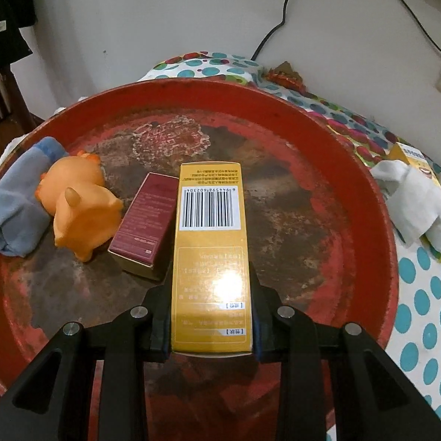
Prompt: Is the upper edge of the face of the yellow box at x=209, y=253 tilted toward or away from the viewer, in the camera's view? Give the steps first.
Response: Normal (right, down, forward): [-0.01, -0.44, -0.90]
Result: away from the viewer

